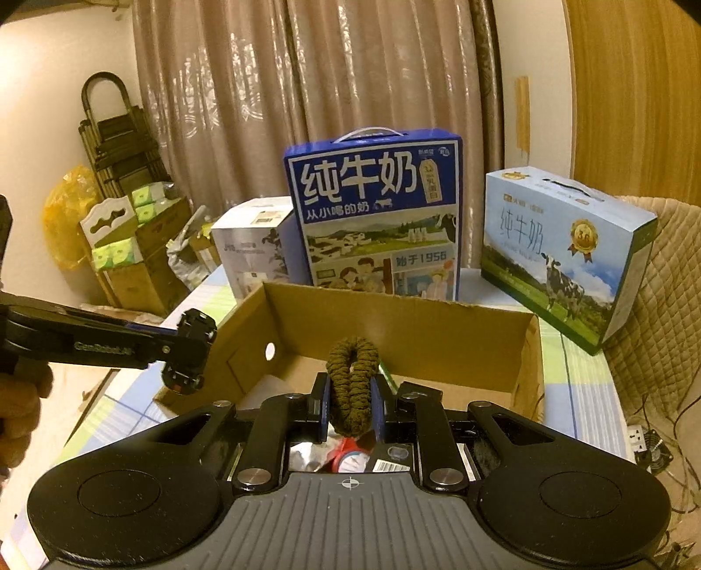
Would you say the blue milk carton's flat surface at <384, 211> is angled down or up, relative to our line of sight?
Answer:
down
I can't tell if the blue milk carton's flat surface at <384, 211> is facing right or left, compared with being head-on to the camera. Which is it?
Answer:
right
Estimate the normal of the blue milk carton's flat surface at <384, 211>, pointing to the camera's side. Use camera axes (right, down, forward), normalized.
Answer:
[0.10, 0.52, -0.85]
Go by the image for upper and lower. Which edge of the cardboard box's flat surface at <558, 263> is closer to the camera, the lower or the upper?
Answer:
the upper edge
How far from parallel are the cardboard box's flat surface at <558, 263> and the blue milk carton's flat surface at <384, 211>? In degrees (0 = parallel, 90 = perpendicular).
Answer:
72°
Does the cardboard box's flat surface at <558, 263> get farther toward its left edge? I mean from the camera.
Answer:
yes
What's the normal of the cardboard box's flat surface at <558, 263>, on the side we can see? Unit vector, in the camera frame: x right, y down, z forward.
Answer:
[-0.91, 0.30, -0.28]
